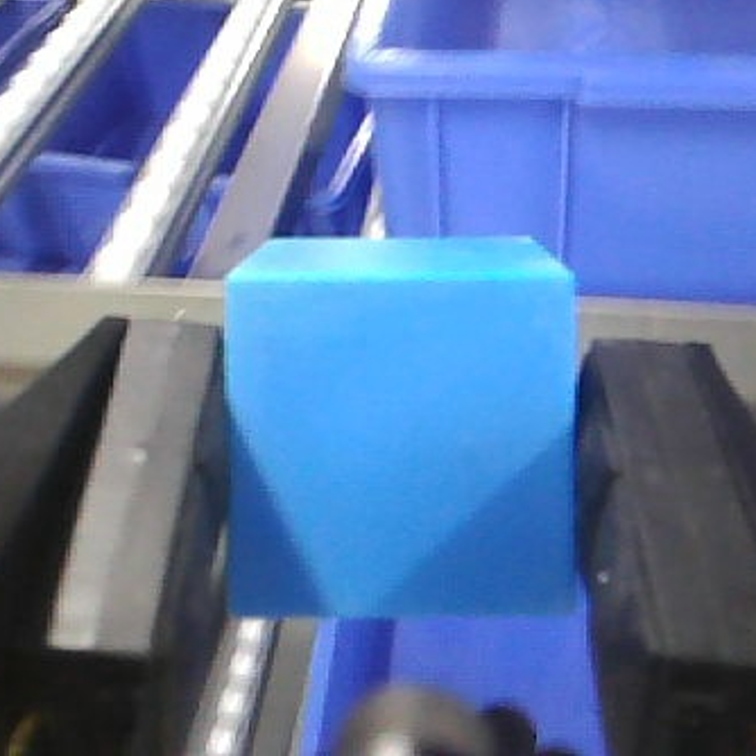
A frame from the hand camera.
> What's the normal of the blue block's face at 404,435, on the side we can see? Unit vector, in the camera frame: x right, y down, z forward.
(0.01, 0.45, -0.89)
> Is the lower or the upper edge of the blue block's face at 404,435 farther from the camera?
Lower
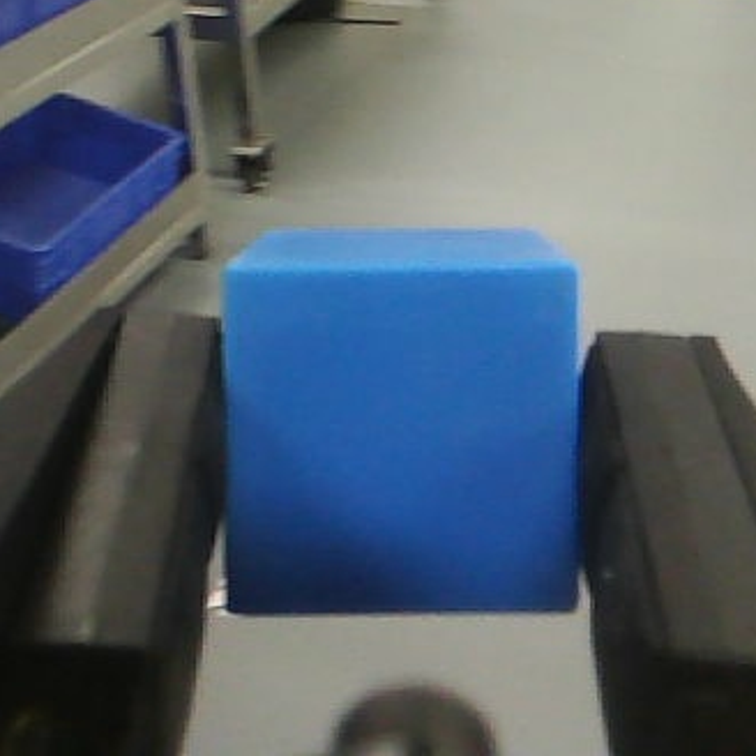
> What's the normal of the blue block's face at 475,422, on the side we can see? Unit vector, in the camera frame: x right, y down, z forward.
(0.00, 0.35, -0.94)
